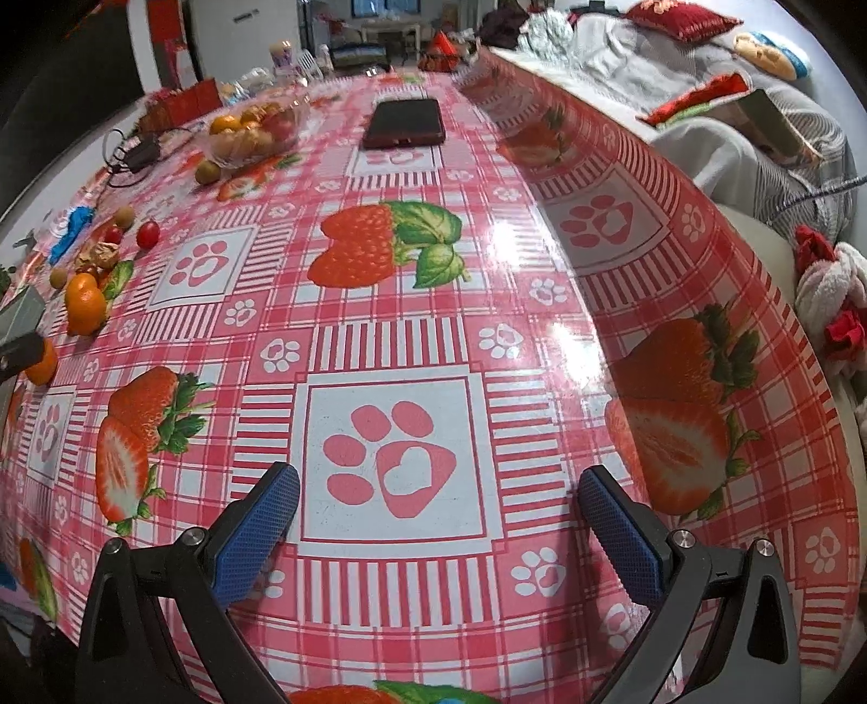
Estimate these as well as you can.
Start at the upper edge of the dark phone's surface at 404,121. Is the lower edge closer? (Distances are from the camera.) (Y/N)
Y
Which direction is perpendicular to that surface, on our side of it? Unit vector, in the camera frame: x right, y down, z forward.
x=0.00, y=-0.53, z=-0.85
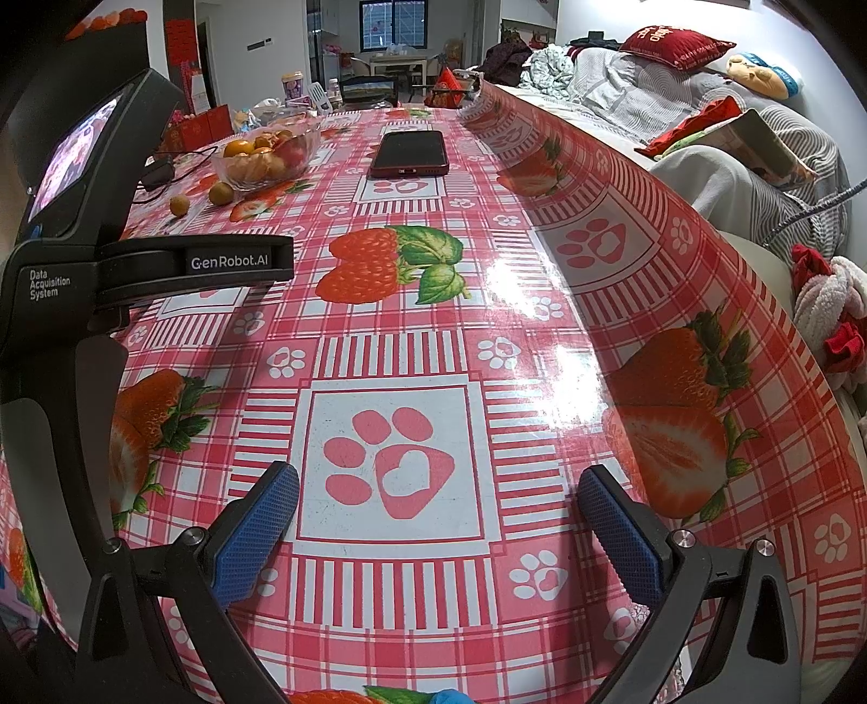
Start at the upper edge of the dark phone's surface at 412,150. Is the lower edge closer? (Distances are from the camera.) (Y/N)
Y
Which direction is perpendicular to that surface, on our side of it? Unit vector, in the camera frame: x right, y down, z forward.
x=0.01, y=-0.62, z=-0.78
